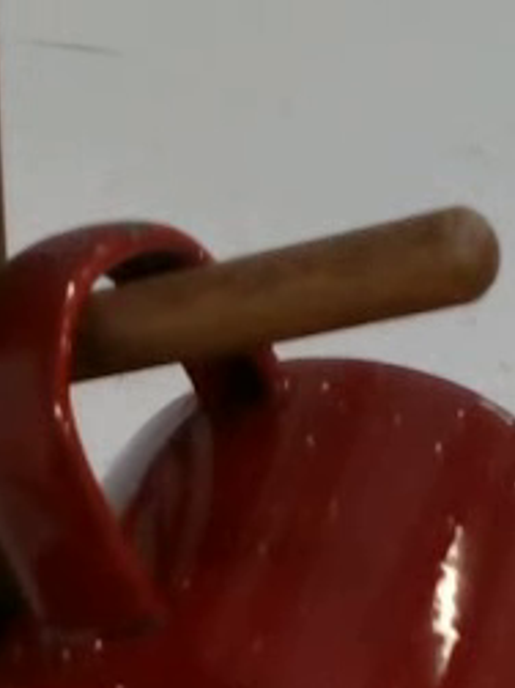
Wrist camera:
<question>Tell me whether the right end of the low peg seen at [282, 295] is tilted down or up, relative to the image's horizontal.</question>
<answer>up</answer>
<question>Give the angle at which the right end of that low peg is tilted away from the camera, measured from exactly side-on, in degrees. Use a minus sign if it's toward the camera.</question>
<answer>-15</answer>
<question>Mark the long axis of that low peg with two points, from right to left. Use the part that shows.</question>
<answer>[498, 243] and [67, 345]</answer>
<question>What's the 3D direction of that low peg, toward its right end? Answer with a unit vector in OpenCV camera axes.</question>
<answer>x=0.94, y=-0.22, z=-0.27</answer>
